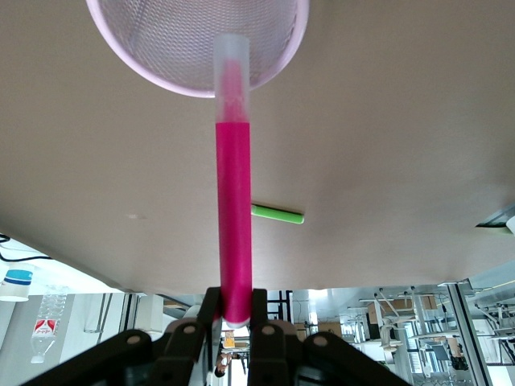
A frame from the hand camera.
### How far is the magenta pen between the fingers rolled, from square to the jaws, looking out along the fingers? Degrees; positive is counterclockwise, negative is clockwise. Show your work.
Ends: lower 237,327; upper 230,34
Axis, upper to lower (right, down, forward): (0.01, 0.99, 0.17)
Fingers: (0.00, -0.11, 0.99)
Result: 0

